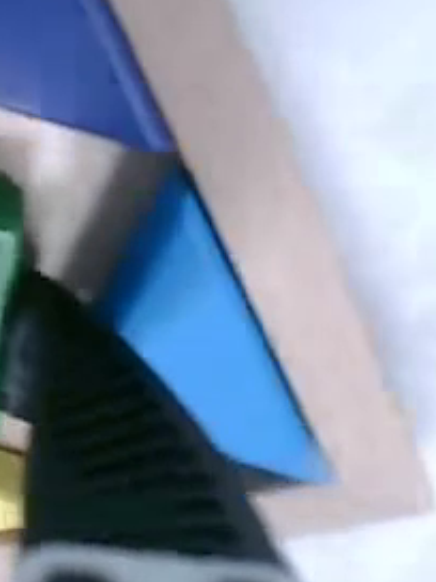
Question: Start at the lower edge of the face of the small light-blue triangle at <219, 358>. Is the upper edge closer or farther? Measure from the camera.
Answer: Closer.

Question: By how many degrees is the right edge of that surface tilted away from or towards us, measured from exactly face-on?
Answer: Away from us by 3 degrees.

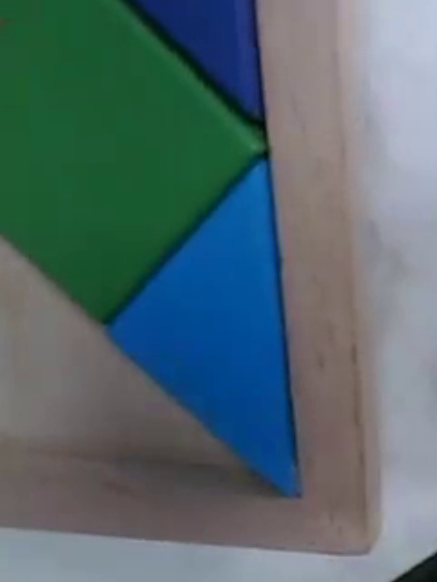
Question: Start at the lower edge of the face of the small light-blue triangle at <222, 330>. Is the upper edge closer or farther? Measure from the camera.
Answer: Closer.

